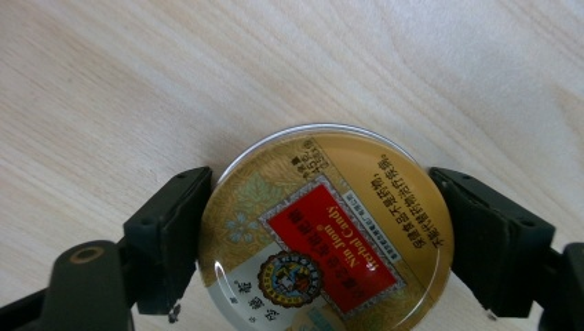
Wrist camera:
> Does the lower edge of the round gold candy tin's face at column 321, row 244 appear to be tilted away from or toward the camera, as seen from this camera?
away
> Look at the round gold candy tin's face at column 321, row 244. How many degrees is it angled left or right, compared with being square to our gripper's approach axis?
left by 1°
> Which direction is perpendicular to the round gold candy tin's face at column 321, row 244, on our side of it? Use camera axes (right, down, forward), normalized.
(-0.01, 0.25, -0.97)
